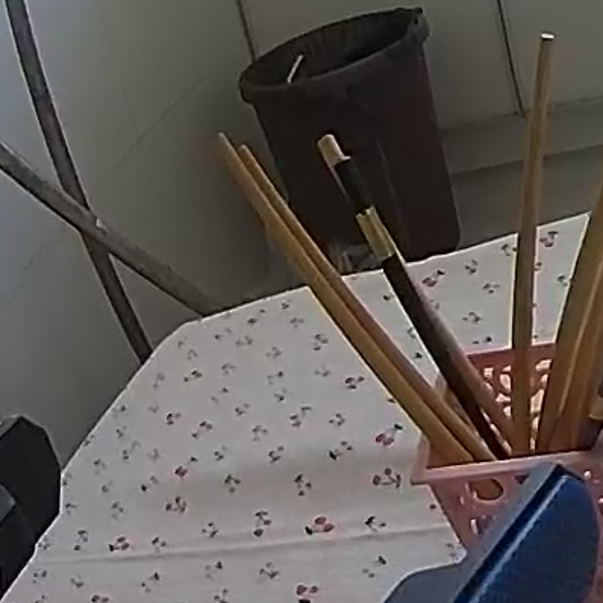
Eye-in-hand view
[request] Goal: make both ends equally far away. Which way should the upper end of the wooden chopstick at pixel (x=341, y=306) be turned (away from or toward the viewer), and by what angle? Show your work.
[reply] Ends: upper (x=222, y=135); lower (x=476, y=466)
Axis, lower to upper (right, down, forward): x=-0.64, y=-0.76, z=-0.08
Result: Turn it 7 degrees away from the viewer.
